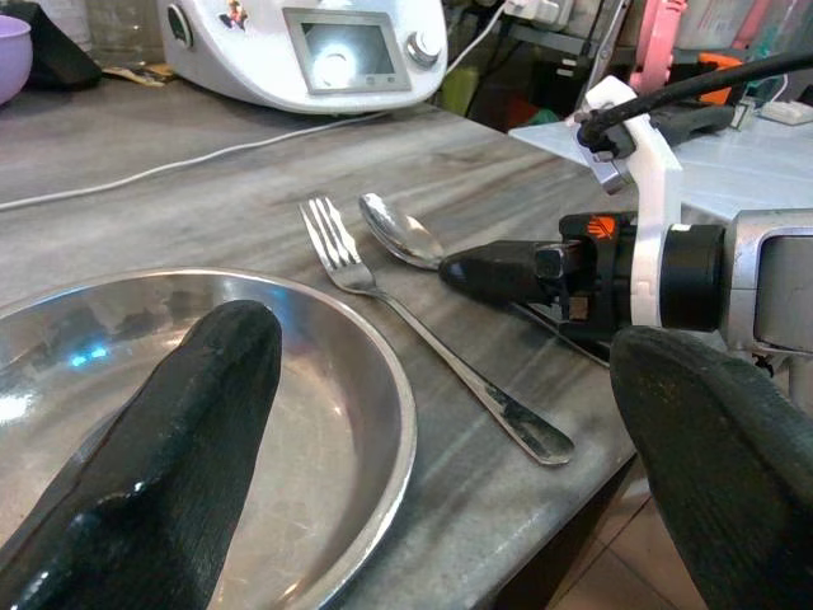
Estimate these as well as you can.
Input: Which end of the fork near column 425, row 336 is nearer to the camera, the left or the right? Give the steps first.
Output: Ends: left column 290, row 213; right column 565, row 463
Axis, right to left (right, down, forward): x=-0.61, y=-0.54, z=0.58
Result: The right end.
